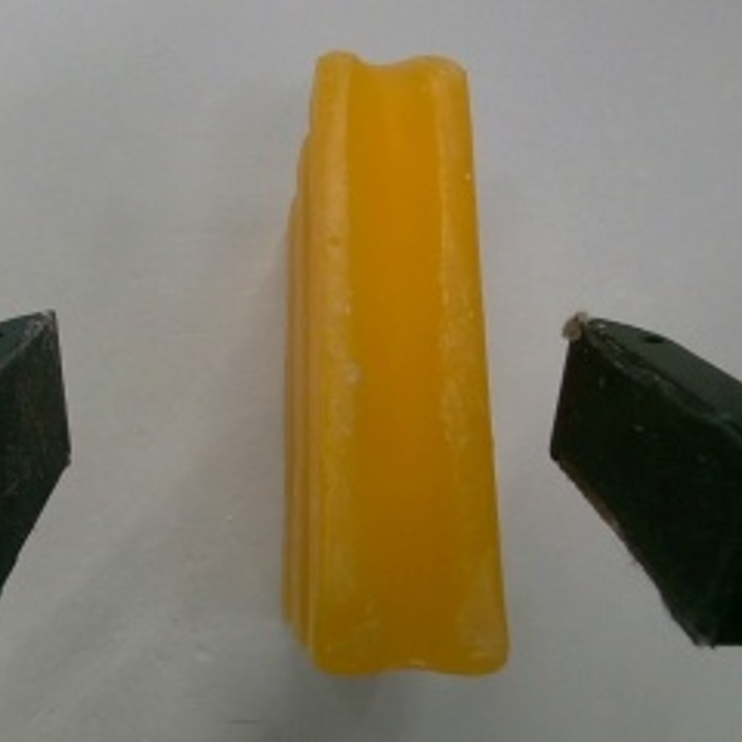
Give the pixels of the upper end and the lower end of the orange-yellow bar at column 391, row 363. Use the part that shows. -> column 385, row 49 and column 396, row 674
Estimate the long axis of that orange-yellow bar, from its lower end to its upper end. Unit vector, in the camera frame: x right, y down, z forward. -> [-0.01, -0.97, 0.26]
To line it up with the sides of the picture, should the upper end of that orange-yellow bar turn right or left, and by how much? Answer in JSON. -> {"turn": "right", "degrees": 1}
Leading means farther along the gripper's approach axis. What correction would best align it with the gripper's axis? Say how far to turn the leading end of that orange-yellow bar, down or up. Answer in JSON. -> {"turn": "down", "degrees": 58}
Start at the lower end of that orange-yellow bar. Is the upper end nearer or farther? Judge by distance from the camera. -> Farther
